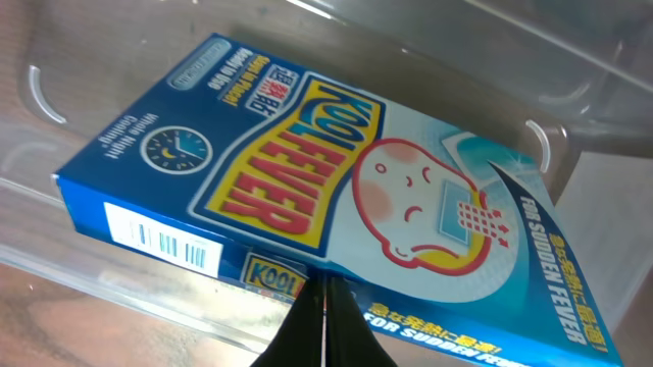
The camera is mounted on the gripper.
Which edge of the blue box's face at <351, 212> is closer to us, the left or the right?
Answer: left
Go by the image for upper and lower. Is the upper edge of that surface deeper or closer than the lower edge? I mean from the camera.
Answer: deeper
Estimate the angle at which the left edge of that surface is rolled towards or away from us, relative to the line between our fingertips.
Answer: towards by 17°
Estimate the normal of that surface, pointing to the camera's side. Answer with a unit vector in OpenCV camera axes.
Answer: (0.30, -0.62, -0.73)
